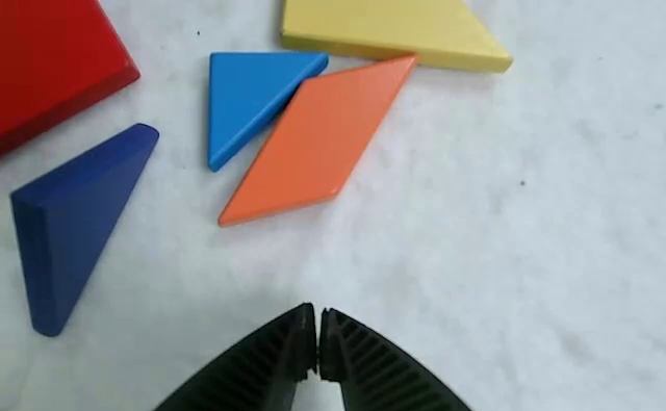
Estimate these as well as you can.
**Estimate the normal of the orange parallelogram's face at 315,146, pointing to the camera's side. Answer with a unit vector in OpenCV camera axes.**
[0.03, -0.18, -0.98]

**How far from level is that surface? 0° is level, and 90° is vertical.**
1°

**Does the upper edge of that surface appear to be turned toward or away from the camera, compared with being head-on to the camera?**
away

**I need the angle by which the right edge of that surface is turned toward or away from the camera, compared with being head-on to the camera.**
0°

